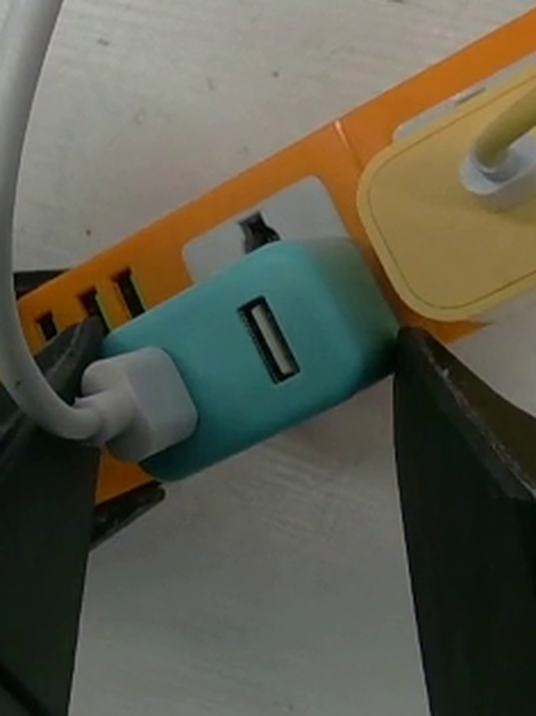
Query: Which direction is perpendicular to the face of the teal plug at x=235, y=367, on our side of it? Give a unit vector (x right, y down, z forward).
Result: x=-0.16, y=0.15, z=-0.98
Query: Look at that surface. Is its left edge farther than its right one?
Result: yep
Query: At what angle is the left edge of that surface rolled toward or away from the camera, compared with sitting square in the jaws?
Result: away from the camera by 10 degrees
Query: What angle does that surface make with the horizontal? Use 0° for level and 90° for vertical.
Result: 2 degrees
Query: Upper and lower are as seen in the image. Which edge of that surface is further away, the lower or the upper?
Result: the lower edge
